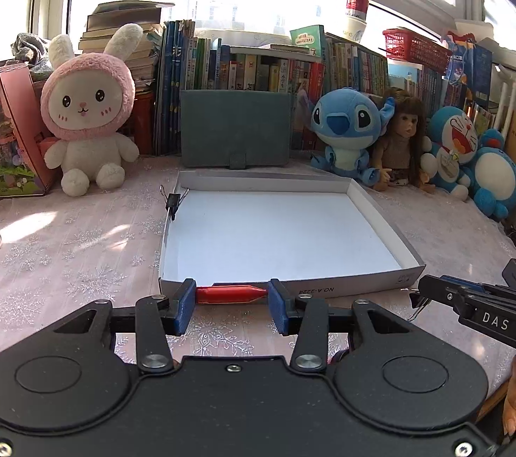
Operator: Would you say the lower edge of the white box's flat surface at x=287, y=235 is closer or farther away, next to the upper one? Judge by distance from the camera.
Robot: closer
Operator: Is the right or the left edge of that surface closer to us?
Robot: left
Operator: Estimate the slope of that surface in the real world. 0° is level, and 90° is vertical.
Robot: 0 deg
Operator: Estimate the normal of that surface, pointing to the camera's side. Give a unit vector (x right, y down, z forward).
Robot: [0.13, -0.79, -0.60]
